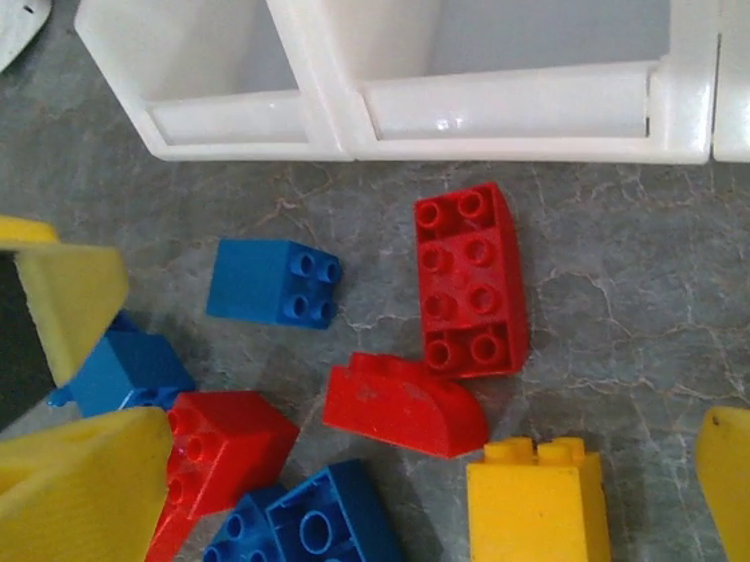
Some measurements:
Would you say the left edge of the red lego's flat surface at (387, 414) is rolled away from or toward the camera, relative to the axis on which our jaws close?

Away.

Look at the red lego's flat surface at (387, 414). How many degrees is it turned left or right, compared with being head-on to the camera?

32° left.

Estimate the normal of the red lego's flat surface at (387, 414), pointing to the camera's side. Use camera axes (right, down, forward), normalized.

(-0.55, -0.16, -0.82)

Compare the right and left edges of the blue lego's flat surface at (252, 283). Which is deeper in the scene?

Left.

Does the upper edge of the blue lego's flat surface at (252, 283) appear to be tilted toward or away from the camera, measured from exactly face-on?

Away.

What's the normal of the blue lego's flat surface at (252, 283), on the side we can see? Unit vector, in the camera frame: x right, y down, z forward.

(-0.54, -0.18, -0.82)

